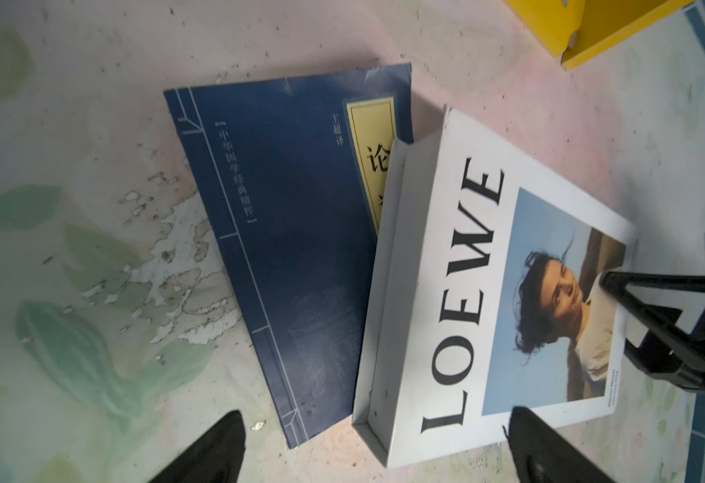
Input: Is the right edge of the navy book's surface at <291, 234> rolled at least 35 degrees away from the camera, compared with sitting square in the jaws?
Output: No
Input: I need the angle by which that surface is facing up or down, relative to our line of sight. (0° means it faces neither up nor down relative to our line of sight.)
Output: Up by 3 degrees
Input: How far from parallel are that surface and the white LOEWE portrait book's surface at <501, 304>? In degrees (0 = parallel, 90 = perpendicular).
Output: 5 degrees
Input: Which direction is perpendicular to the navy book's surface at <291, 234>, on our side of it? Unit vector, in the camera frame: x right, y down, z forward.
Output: (0.34, -0.02, -0.94)
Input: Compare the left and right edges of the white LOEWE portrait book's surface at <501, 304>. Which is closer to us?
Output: The left edge
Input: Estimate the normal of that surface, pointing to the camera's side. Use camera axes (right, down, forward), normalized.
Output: (0.41, 0.02, -0.91)
